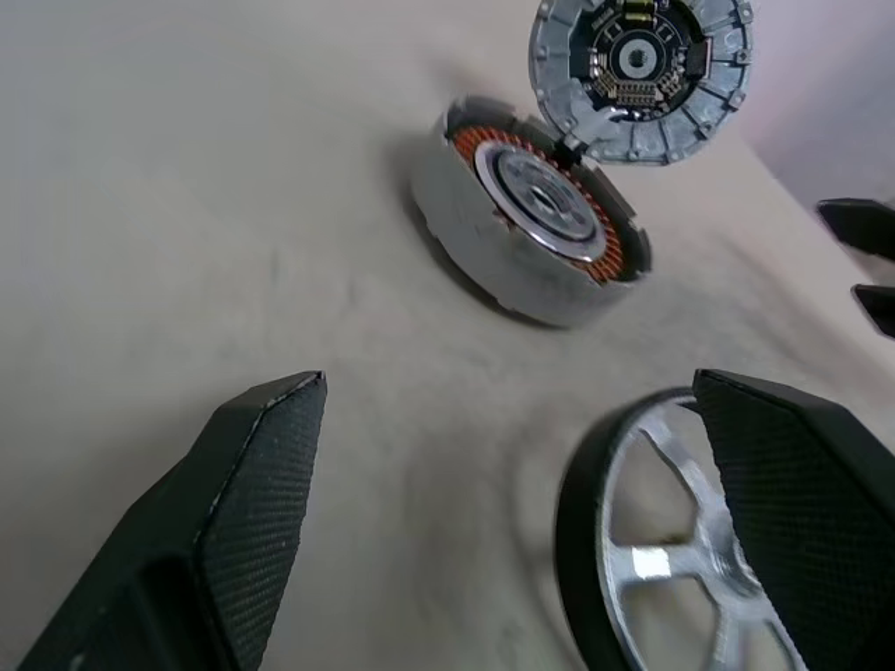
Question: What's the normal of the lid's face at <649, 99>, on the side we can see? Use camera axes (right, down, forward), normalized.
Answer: x=-0.35, y=0.37, z=-0.86

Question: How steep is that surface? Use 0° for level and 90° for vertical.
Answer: 81 degrees

